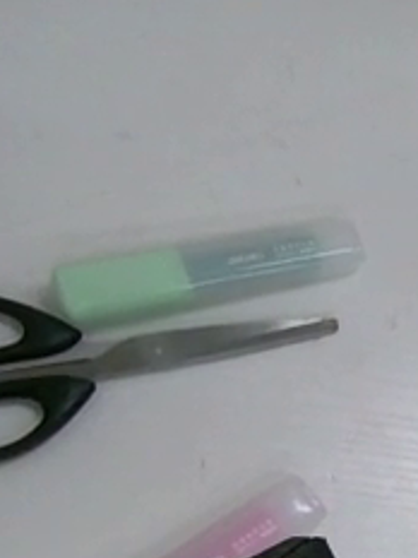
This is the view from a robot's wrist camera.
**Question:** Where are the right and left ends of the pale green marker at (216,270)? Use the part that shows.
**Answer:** (360,242) and (57,302)

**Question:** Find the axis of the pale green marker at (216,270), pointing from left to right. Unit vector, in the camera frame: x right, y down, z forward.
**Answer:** (0.94, -0.24, 0.23)

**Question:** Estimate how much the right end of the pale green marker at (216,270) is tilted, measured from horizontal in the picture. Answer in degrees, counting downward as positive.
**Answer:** -11

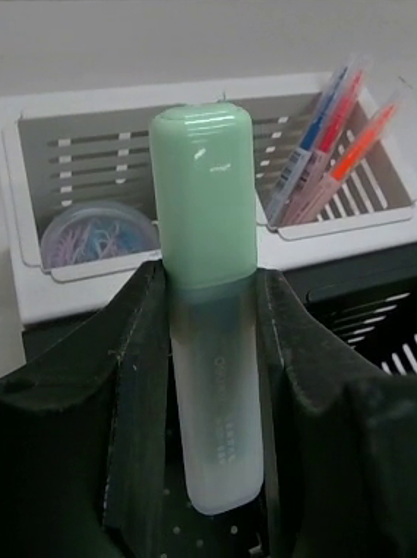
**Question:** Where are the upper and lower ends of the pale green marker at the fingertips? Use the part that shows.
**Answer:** (207,103) and (221,513)

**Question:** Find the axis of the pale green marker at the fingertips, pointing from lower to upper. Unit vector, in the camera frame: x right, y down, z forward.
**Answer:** (-0.04, -0.90, -0.43)

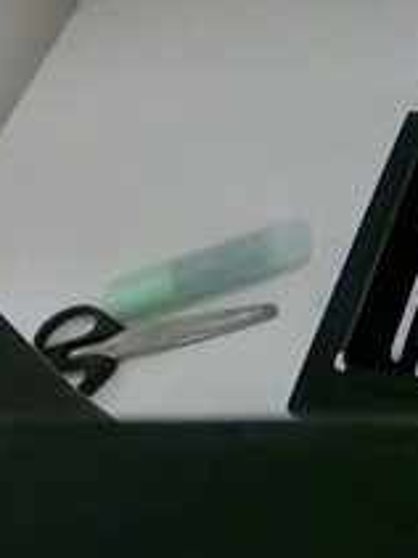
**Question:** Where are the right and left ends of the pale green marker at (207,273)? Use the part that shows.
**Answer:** (313,238) and (105,307)

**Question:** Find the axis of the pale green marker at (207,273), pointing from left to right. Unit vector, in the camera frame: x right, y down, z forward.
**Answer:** (0.86, -0.31, -0.41)

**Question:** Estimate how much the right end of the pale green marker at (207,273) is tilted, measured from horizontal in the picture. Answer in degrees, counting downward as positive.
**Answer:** -19

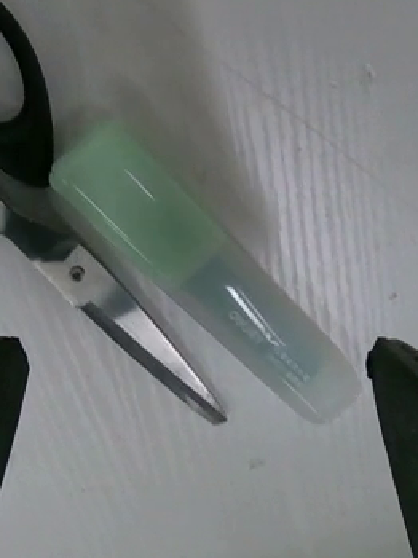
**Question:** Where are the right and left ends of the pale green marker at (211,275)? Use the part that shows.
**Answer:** (346,408) and (75,141)

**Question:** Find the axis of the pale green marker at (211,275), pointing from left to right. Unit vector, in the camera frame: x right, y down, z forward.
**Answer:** (0.63, 0.61, 0.48)

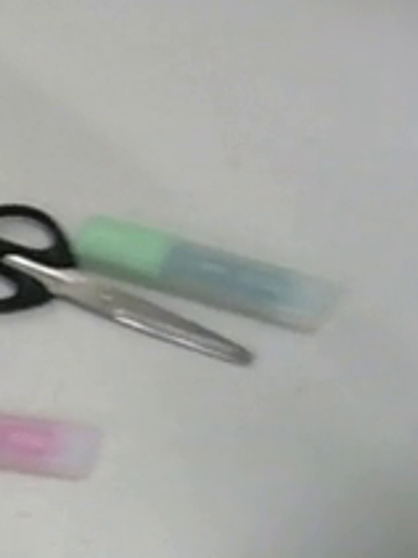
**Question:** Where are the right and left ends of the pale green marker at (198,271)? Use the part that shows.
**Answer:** (331,312) and (76,234)

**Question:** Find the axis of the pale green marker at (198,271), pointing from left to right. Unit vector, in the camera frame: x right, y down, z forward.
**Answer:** (0.92, 0.31, -0.23)

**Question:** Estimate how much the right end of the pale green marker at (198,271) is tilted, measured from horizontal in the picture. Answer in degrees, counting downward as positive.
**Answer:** 17

